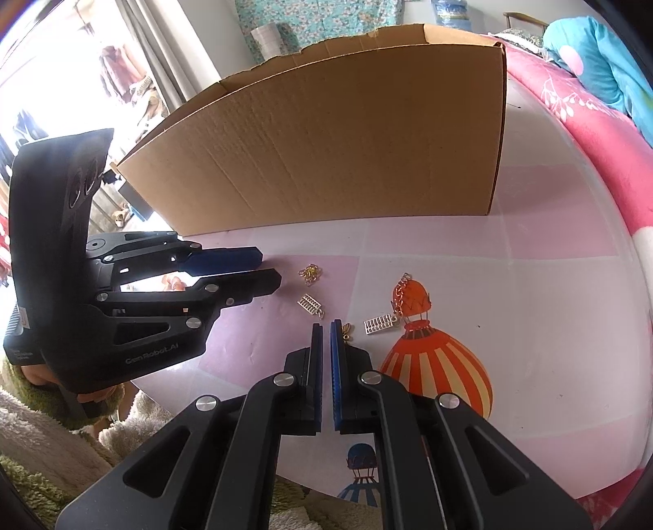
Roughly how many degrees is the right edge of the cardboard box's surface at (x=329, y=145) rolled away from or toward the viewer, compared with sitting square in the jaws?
Toward by 10 degrees
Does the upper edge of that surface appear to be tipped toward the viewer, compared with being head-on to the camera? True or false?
True
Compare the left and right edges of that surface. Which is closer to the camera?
Right
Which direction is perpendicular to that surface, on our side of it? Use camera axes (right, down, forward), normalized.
x=-0.17, y=0.86, z=-0.48
